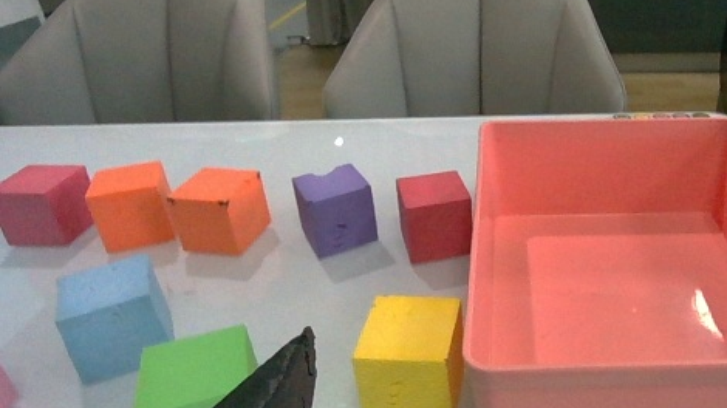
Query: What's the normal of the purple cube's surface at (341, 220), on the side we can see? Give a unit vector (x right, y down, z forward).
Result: x=0.32, y=0.46, z=-0.82
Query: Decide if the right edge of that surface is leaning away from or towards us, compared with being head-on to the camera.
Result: Away
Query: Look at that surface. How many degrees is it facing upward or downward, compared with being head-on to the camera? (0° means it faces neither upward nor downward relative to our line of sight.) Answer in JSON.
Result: {"direction": "down", "degrees": 30}
